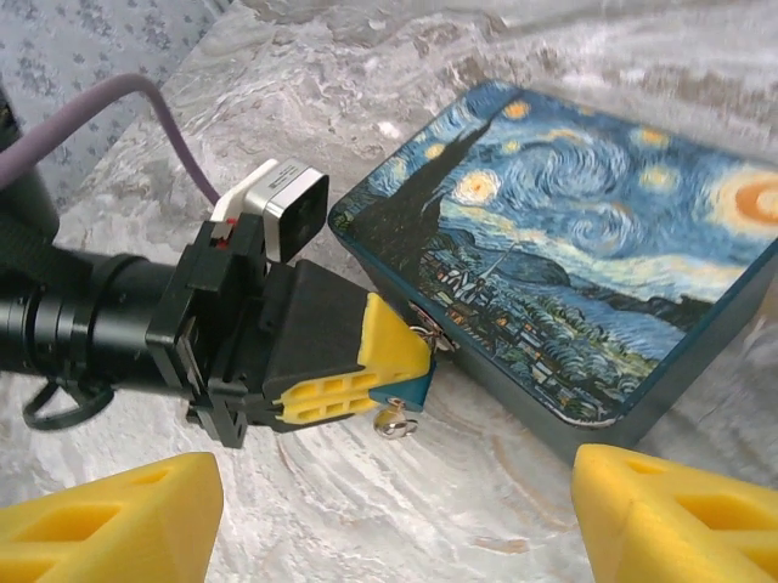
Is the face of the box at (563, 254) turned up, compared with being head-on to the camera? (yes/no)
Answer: Yes.
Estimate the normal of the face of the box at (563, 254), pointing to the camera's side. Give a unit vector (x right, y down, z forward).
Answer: (-0.34, -0.53, -0.78)
